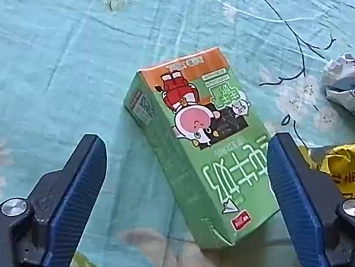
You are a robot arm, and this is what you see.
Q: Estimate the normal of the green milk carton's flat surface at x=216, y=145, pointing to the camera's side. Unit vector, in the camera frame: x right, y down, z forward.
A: [0.41, -0.36, -0.84]
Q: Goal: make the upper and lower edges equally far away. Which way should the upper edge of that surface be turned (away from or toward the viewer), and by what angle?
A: turn it toward the viewer by 23 degrees
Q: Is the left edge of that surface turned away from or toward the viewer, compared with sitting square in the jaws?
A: toward the viewer
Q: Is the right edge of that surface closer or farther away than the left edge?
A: farther away
